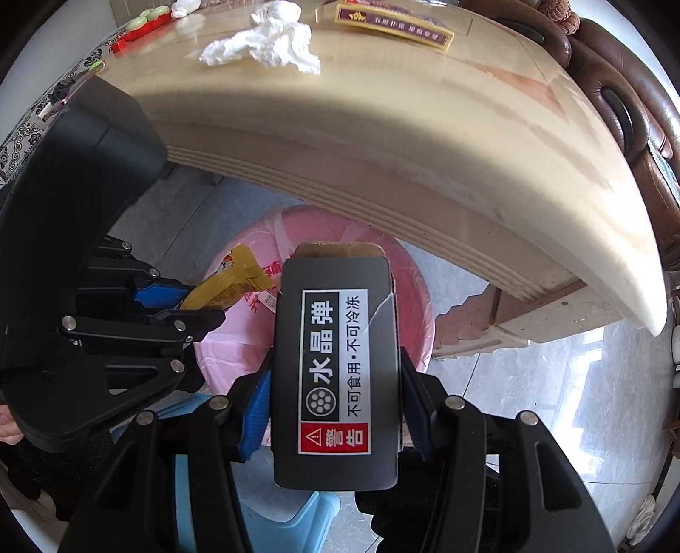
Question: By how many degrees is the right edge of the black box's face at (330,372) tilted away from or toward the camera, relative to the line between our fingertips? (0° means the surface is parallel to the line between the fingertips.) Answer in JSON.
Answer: {"direction": "toward", "degrees": 1}

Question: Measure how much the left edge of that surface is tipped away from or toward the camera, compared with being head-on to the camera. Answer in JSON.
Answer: {"direction": "away", "degrees": 2}

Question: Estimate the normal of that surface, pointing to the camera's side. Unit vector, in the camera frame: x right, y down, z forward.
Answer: x=0.00, y=-0.44, z=-0.90

